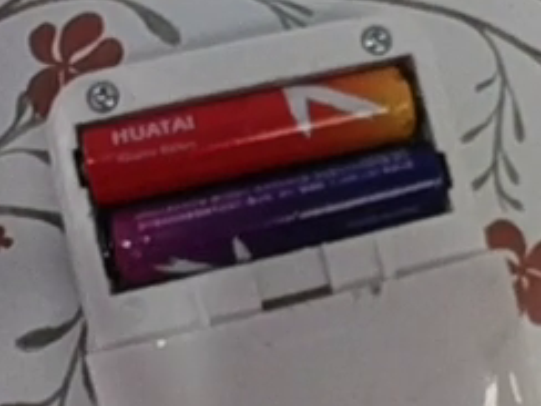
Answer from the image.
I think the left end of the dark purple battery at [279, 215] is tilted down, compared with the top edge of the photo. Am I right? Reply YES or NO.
YES
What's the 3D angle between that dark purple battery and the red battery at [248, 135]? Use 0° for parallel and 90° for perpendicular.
0 degrees
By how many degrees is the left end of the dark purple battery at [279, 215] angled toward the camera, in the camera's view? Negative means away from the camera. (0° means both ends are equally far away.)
6
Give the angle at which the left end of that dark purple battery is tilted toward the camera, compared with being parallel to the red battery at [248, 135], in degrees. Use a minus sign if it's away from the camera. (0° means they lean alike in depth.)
0
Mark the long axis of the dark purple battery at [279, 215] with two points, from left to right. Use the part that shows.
[111, 257] and [446, 172]
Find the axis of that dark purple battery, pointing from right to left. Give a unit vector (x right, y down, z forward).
[-0.97, 0.24, -0.09]
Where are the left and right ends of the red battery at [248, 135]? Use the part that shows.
[82, 174] and [415, 97]
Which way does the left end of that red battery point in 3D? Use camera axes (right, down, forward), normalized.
[-0.97, 0.24, -0.09]
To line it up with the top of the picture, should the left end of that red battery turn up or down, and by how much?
turn it 13 degrees up
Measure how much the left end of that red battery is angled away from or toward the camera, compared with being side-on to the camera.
5 degrees toward the camera
